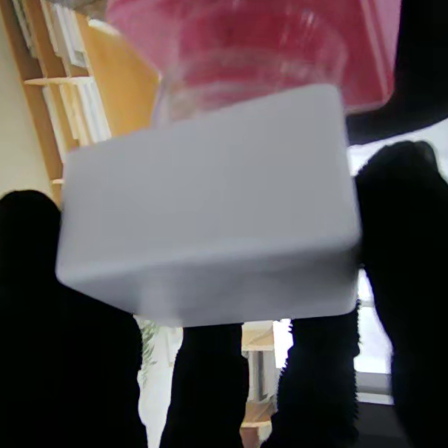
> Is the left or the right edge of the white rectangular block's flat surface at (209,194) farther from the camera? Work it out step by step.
Normal (right, down, forward): x=-0.22, y=-0.28, z=-0.93
Result: Left.
